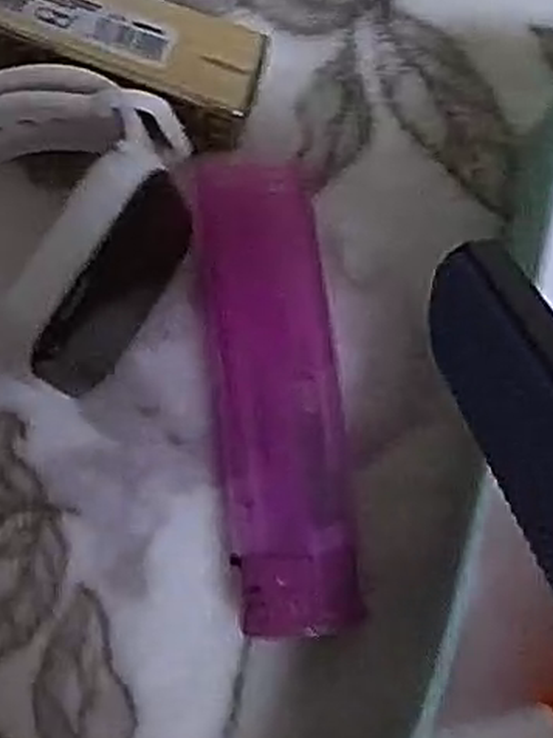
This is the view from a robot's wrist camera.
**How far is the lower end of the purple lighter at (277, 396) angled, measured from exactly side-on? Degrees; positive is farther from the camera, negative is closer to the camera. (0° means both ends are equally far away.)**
-3

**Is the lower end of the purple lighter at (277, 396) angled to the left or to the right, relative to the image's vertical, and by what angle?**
7° right

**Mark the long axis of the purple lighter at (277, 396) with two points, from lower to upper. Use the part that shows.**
(301, 637) and (245, 152)

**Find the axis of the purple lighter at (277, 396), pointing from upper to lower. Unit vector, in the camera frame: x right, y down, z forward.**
[0.13, 0.99, -0.08]

